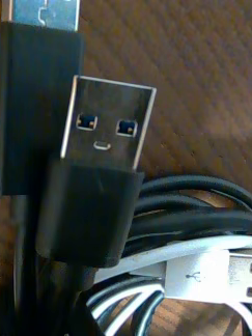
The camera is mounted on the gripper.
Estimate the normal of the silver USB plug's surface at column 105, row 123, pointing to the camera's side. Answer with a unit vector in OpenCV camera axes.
x=0.26, y=0.23, z=-0.94
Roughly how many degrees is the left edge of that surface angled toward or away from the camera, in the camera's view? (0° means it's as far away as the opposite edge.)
toward by 12°
